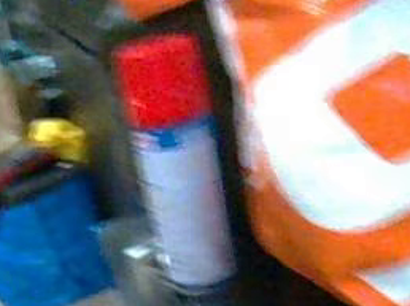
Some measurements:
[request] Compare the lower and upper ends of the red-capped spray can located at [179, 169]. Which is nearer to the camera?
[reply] the upper end
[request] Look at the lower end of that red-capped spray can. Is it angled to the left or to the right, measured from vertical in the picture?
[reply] to the right
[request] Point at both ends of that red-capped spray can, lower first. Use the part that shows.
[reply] [199, 289] and [158, 35]
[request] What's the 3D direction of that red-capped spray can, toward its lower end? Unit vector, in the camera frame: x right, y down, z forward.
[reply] (0.13, 0.93, 0.34)
